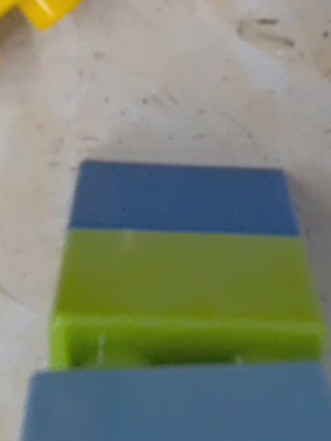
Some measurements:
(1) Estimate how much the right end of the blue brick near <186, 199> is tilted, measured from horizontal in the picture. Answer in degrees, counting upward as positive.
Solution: -2
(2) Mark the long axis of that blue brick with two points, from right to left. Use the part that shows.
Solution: <301, 202> and <70, 196>
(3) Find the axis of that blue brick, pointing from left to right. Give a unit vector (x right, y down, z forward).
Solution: [1.00, 0.03, -0.01]
